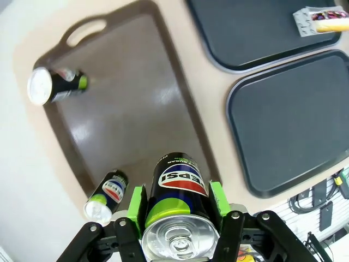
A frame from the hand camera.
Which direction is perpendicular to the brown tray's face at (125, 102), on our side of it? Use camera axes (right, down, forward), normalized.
[-0.04, 0.27, -0.96]
